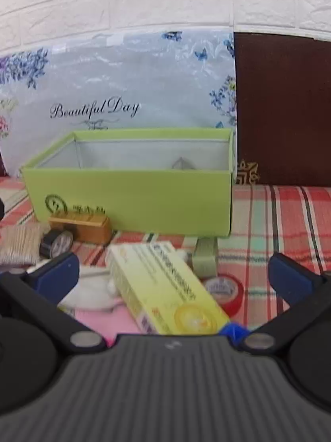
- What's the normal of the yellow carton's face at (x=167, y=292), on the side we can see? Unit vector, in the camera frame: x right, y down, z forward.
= x=0.31, y=-0.81, z=-0.50
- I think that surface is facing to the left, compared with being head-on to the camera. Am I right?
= no
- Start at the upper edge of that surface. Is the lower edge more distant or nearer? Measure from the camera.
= nearer
